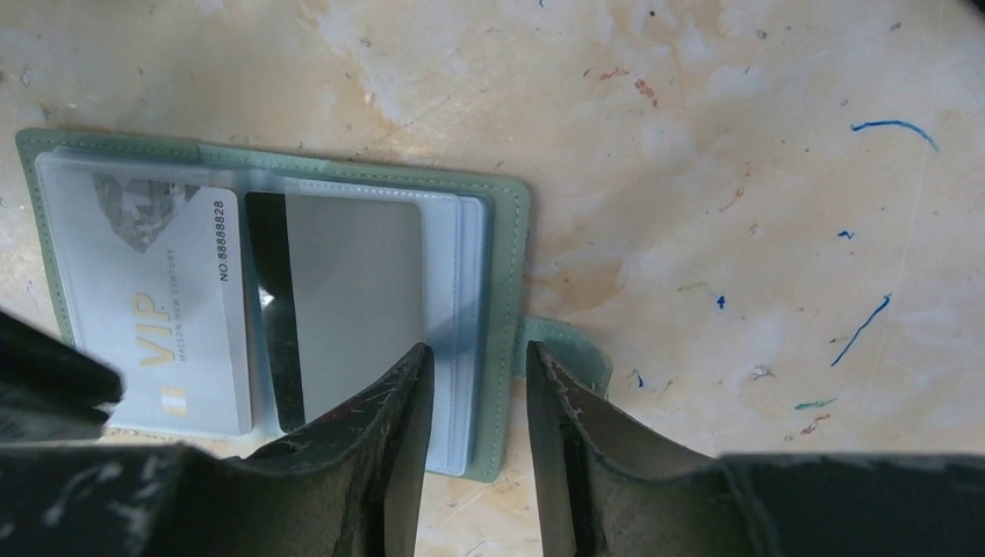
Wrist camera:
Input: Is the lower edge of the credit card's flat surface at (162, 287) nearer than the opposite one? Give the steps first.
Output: Normal (right, down, forward): [-0.07, 0.34, -0.94]
Result: no
